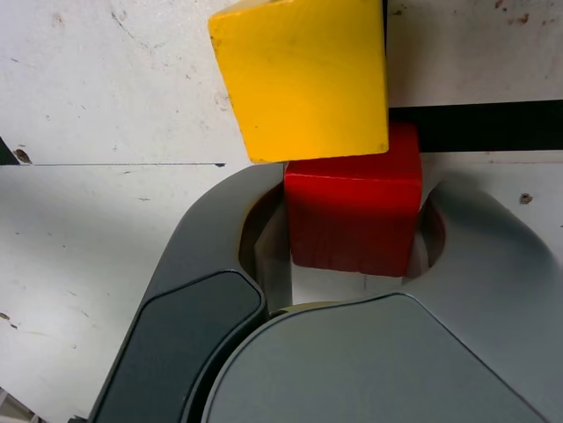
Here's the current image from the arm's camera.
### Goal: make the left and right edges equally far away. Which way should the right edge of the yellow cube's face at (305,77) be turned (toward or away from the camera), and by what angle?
Turn it away from the camera by 7 deg.

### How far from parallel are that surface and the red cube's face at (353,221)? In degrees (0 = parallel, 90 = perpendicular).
5 deg.

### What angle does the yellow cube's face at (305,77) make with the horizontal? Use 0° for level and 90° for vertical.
3 deg.

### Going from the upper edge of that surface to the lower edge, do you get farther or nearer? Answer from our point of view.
Farther.

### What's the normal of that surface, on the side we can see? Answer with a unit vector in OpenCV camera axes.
(-0.17, 0.59, -0.79)

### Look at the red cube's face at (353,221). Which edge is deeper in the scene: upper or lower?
The lower edge.

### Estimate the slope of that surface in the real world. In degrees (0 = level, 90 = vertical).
7 deg.

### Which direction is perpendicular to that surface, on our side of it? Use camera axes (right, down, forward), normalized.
(-0.22, 0.52, -0.82)

